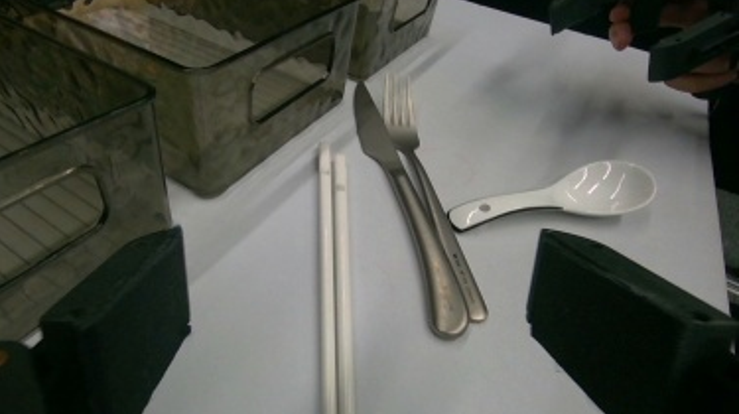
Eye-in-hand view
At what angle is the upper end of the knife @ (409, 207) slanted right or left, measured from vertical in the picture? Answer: 25° left
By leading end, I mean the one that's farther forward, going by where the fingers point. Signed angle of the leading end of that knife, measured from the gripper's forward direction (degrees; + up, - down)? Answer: 29
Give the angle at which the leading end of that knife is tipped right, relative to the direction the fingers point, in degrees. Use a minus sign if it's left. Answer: -12
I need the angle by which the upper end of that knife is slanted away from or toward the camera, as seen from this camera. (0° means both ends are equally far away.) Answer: 46° away
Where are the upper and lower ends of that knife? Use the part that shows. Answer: (352, 86) and (467, 333)
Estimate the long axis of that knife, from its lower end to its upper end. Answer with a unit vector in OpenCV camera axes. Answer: x=-0.25, y=-0.69, z=0.68
